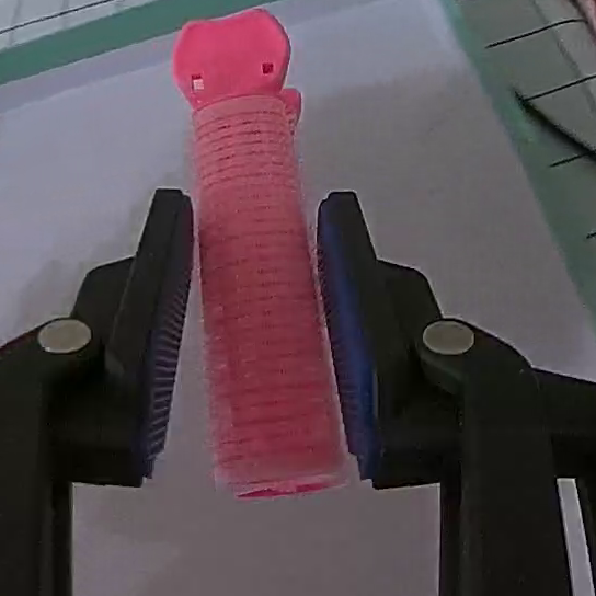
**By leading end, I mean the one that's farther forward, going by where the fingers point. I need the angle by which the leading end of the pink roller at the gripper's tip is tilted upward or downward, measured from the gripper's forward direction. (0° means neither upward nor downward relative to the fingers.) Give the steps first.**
Ends: upper (227, 12); lower (283, 495)
Axis, lower to upper (right, down, forward): x=-0.14, y=-0.93, z=0.35
Fingers: x=-0.07, y=-0.61, z=0.79
Result: 31 degrees upward

